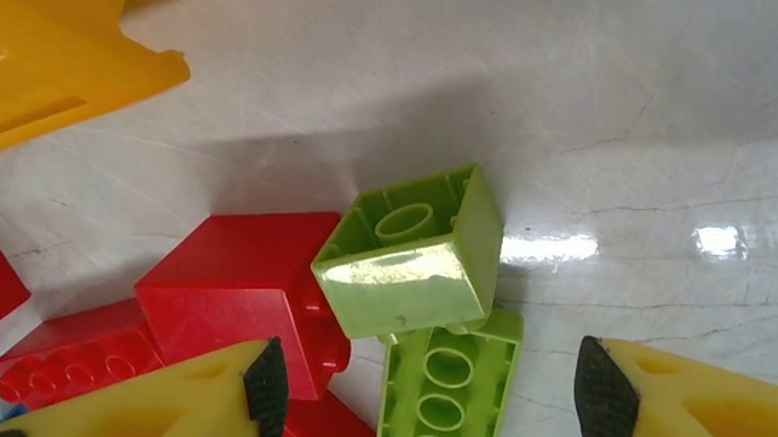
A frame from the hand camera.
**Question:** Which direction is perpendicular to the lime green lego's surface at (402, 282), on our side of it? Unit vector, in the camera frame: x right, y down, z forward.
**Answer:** x=-0.27, y=0.48, z=-0.83

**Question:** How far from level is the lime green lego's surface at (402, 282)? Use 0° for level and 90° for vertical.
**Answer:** 1 degree

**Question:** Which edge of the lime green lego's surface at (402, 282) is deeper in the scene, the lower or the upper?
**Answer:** lower

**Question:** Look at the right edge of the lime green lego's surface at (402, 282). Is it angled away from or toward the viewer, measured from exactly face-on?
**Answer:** toward

